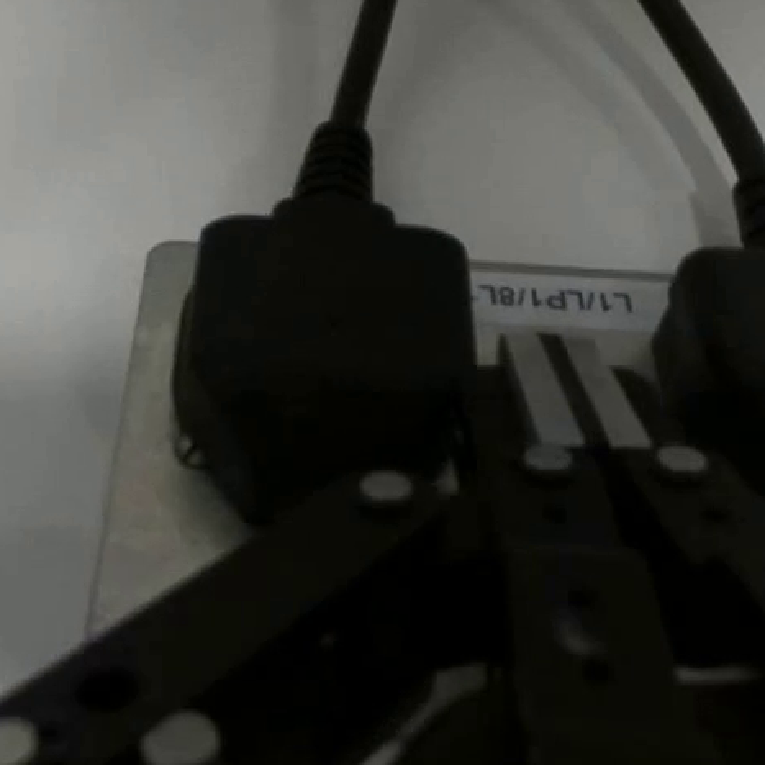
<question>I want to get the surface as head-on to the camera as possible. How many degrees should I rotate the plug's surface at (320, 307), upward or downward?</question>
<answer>Turn it downward by 39 deg.</answer>
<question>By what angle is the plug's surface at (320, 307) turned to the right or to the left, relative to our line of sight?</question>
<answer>To the right by 7 deg.</answer>
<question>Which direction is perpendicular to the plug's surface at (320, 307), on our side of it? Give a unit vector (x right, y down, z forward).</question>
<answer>(0.14, -0.57, -0.81)</answer>
